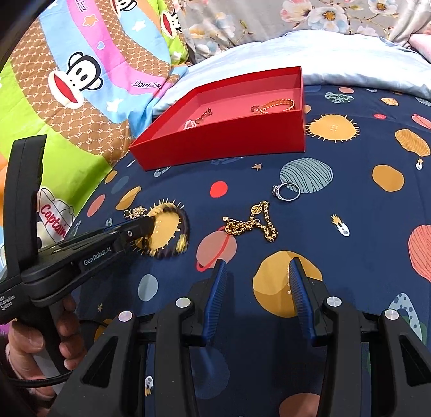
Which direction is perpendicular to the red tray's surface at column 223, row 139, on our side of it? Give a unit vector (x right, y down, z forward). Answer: [-0.29, 0.80, -0.53]
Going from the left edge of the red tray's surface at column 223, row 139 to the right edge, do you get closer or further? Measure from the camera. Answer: closer
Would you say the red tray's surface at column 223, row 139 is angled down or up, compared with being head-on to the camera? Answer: down
